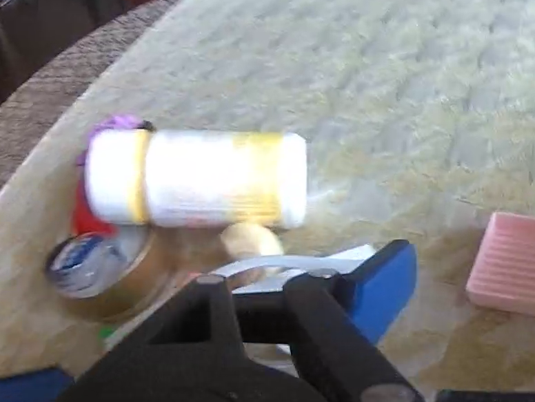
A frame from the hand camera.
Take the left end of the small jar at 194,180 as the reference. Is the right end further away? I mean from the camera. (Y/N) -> N
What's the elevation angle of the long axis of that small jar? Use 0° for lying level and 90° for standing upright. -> 15°
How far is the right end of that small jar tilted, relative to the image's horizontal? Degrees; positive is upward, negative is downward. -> 1
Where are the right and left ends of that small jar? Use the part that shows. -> 307,177 and 85,181
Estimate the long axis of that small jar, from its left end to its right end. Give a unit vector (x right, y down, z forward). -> x=0.99, y=-0.04, z=-0.13
